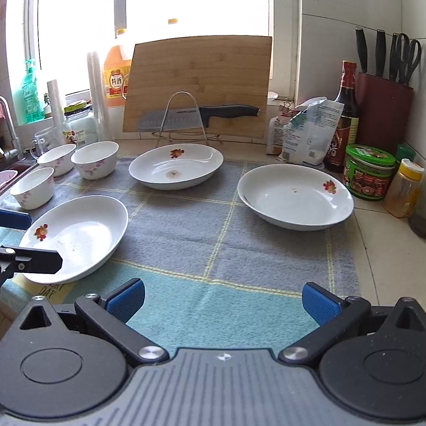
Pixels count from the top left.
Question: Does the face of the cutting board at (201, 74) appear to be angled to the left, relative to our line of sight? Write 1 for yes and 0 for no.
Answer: 1

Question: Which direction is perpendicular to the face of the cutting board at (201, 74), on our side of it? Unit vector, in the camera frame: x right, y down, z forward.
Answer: x=-0.25, y=0.23, z=-0.94

